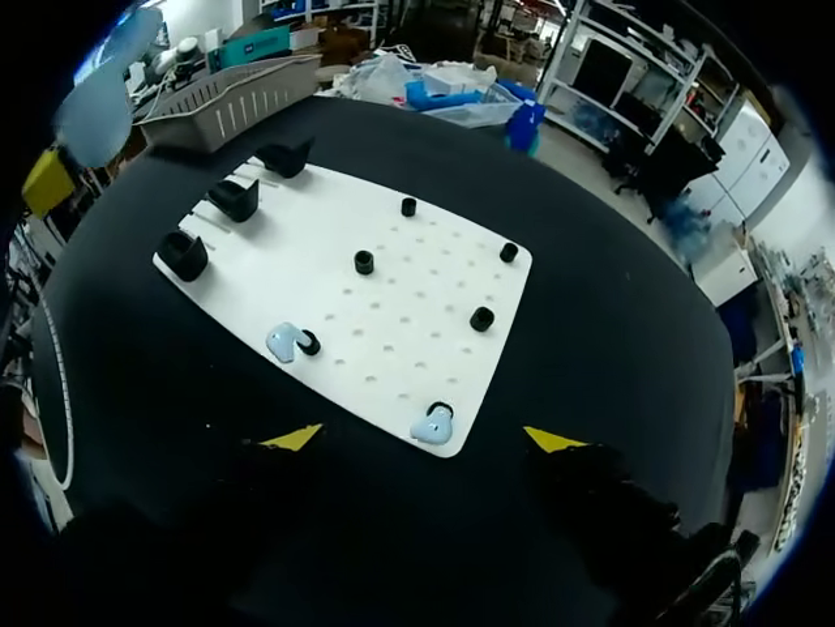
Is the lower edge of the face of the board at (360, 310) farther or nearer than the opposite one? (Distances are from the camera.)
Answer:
Nearer.
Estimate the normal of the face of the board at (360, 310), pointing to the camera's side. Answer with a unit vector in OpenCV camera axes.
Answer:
[0.10, -0.43, -0.90]
